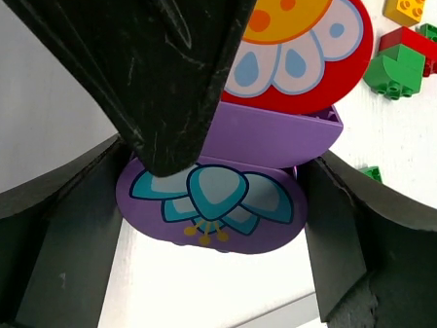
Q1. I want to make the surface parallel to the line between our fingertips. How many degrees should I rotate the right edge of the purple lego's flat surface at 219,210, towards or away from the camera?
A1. Turn it away from the camera by 1°.

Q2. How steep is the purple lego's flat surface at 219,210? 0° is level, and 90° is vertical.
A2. 37°.

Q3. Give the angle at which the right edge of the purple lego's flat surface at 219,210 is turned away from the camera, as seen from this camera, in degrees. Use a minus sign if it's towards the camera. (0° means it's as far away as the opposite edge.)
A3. -4

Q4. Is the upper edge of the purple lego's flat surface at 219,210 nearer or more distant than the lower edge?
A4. Nearer.

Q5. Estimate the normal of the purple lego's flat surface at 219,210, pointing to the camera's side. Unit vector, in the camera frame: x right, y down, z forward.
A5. (-0.06, 0.51, -0.86)

